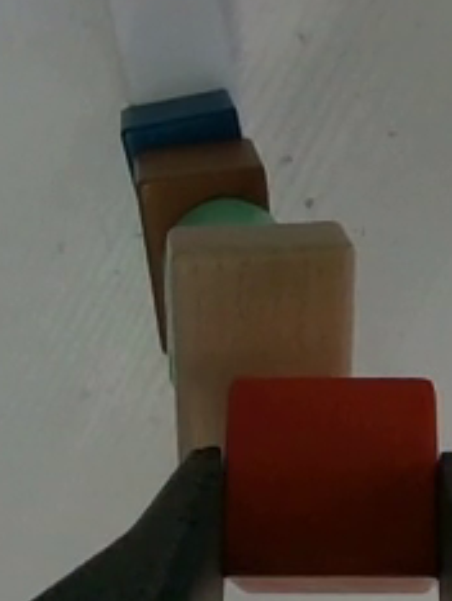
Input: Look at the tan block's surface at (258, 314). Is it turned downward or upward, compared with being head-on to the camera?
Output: down
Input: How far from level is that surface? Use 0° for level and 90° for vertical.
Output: 7°
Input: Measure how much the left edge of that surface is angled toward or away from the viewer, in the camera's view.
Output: 6° toward
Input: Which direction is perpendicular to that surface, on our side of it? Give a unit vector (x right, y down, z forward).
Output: (0.06, 0.24, -0.97)
